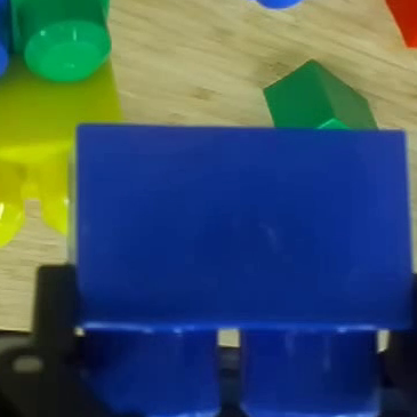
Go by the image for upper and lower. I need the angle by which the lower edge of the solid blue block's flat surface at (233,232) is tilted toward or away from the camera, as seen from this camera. 17 deg toward the camera
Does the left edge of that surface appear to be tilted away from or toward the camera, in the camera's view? toward the camera
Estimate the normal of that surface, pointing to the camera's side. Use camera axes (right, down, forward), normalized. [0.17, -0.32, -0.93]
